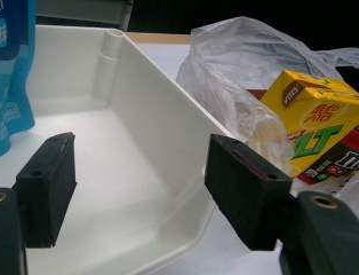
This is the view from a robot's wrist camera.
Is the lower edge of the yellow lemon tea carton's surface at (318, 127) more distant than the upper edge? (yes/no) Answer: yes
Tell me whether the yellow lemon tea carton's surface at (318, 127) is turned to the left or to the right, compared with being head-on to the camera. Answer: right
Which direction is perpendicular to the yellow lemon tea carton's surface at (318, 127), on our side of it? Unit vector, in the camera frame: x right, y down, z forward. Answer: (0.26, 0.67, -0.69)
